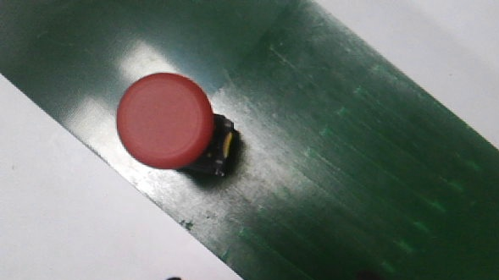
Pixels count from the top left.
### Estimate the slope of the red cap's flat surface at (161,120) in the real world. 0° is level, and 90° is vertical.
1 degree

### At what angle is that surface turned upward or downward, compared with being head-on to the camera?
12 degrees up

